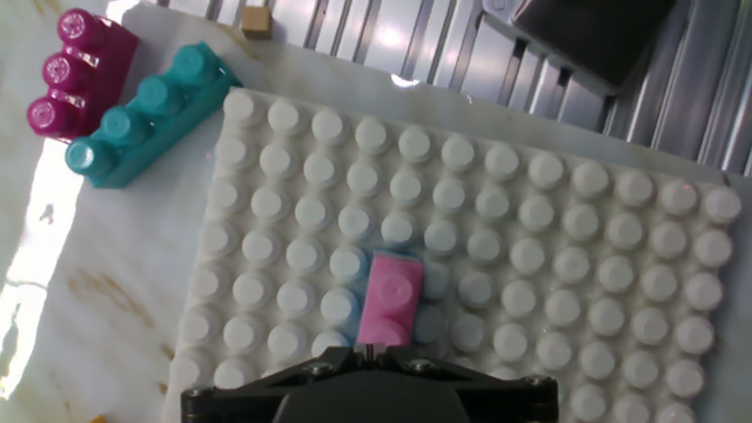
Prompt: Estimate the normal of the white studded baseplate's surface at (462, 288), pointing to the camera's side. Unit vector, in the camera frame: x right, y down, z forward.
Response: x=-0.02, y=-0.02, z=-1.00

